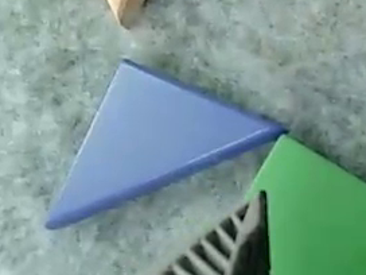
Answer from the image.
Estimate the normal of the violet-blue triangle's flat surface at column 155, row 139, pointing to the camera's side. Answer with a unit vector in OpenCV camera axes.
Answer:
x=-0.48, y=-0.16, z=-0.86
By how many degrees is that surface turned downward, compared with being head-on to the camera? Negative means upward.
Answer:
-10
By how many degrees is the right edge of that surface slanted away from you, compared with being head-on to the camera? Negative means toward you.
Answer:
-31
